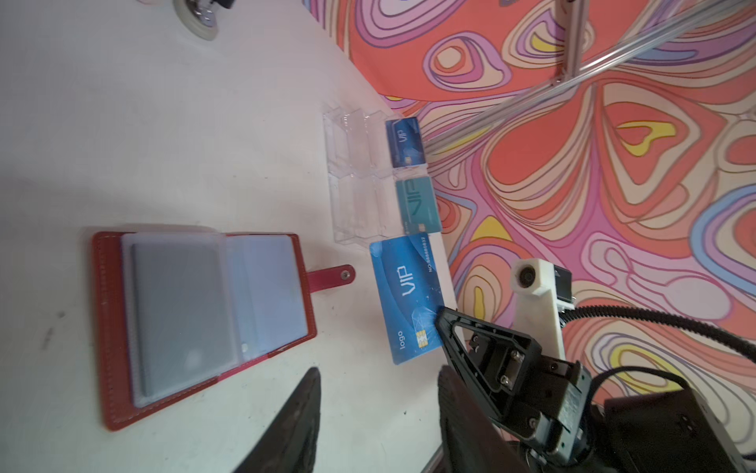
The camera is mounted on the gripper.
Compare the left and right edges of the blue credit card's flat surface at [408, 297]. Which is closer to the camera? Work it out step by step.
Normal (right, down, forward): [0.35, -0.10, -0.93]
Result: Left
